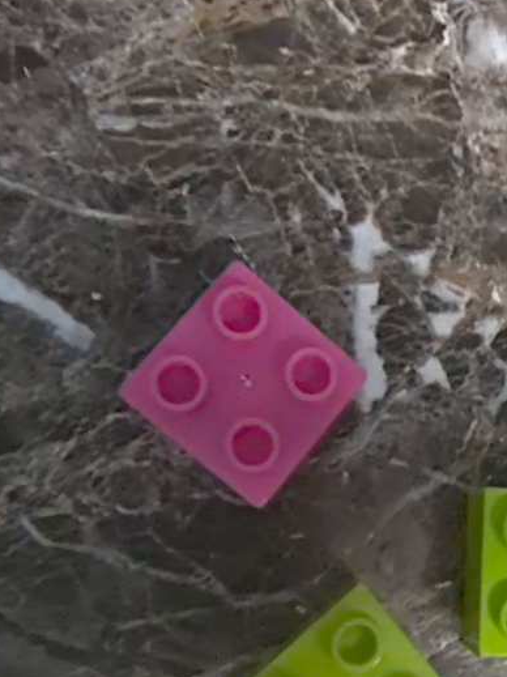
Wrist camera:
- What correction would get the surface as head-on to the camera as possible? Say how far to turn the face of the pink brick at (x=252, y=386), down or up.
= Turn it down by 10°.
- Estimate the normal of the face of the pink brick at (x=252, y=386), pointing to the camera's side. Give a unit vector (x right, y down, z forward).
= x=-0.01, y=-0.21, z=-0.98
